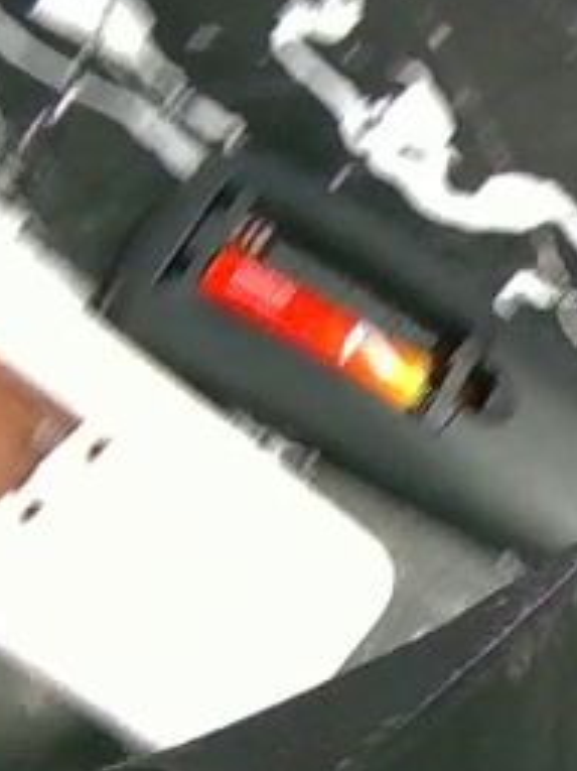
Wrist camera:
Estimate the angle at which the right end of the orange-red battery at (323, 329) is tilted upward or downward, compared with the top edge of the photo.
Down by 30 degrees
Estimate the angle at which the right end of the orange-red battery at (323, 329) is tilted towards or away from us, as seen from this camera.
Away by 3 degrees
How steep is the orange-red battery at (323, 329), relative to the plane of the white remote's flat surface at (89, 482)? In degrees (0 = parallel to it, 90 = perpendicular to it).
2 degrees
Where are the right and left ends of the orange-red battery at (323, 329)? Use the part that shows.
(429, 390) and (210, 263)
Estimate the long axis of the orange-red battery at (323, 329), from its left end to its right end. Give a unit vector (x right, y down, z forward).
[0.85, 0.52, 0.06]
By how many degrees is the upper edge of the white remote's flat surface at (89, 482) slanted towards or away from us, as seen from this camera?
Away by 8 degrees
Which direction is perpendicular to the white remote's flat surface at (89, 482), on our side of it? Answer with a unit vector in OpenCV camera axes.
[0.22, -0.20, -0.95]
